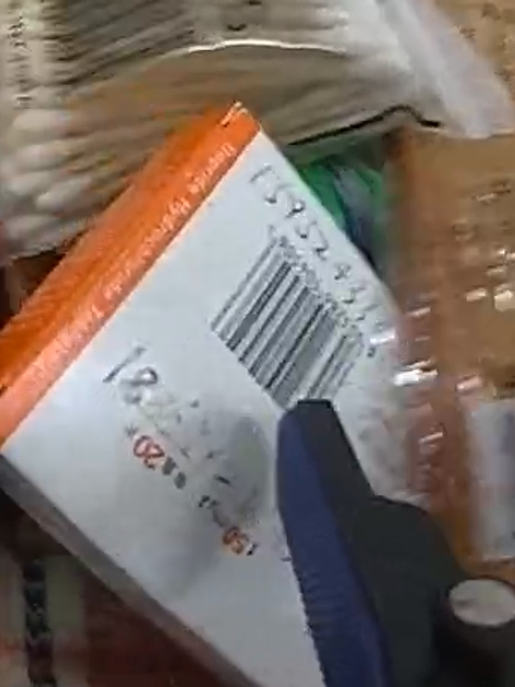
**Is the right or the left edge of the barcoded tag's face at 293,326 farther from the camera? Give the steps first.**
Normal (right, down, forward): [0.61, -0.14, -0.78]
Result: The right edge.

